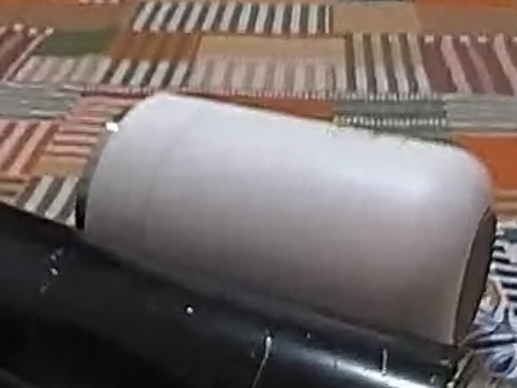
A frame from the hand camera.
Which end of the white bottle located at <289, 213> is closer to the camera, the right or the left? right
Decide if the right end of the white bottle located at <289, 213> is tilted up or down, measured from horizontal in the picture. down
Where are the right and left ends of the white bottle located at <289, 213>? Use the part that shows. <488, 257> and <90, 163>
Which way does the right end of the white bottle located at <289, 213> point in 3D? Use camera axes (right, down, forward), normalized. (0.91, 0.22, -0.36)
